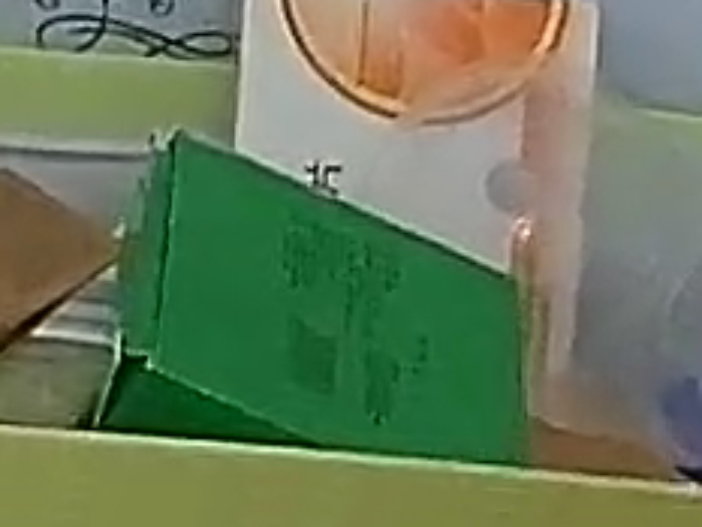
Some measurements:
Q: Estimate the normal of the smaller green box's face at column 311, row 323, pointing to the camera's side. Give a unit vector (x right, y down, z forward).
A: [0.48, -0.70, -0.52]
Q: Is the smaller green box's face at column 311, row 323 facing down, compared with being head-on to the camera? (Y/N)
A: N
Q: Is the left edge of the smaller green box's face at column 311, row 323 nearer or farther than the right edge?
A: nearer
